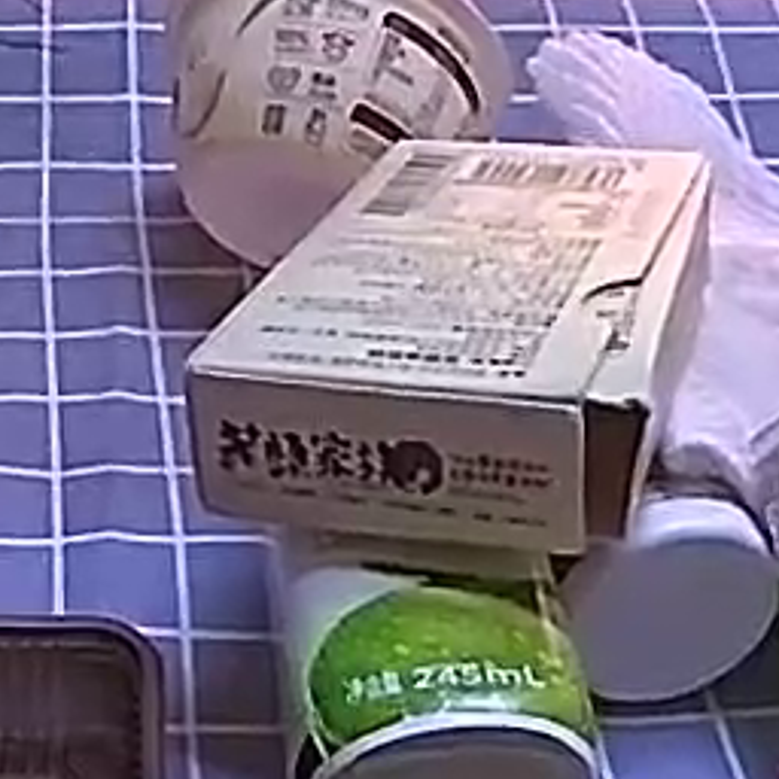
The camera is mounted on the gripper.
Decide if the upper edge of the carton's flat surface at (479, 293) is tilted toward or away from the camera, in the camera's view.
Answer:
Away.
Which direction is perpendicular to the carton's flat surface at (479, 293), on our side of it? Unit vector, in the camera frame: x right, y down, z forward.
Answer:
x=-0.07, y=-0.89, z=-0.45
